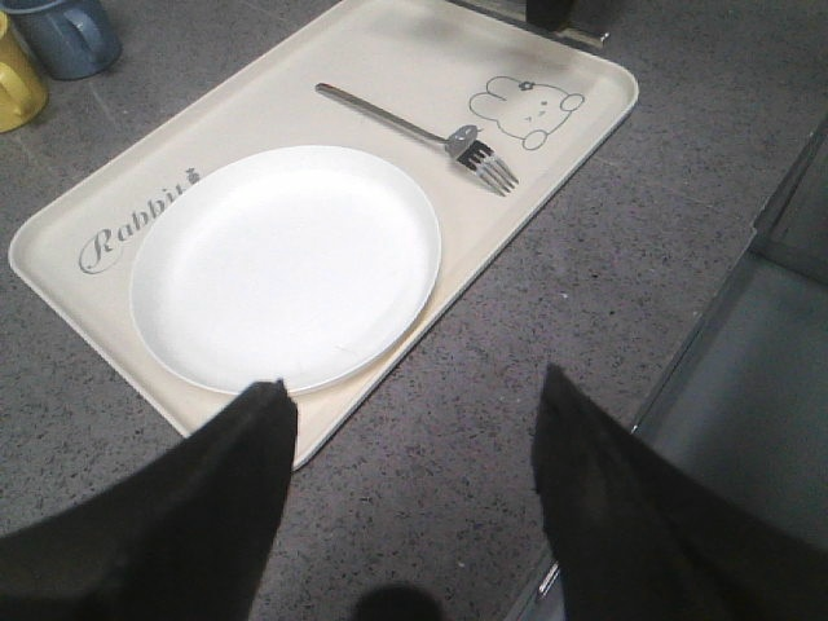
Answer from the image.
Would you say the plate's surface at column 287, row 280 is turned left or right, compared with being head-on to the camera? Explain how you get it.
Normal (right, down, forward): (-0.10, -0.53, -0.85)
Result: Left.
